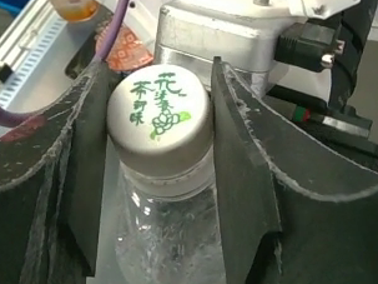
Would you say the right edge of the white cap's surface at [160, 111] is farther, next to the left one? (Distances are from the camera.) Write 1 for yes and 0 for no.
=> 0
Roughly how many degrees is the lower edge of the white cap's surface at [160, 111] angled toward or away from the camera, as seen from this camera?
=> 32 degrees toward
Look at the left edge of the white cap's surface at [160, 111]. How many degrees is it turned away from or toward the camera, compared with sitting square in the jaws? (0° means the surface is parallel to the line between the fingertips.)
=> 7 degrees away
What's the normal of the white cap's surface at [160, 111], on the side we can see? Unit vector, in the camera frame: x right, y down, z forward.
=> [-0.08, -0.47, -0.88]
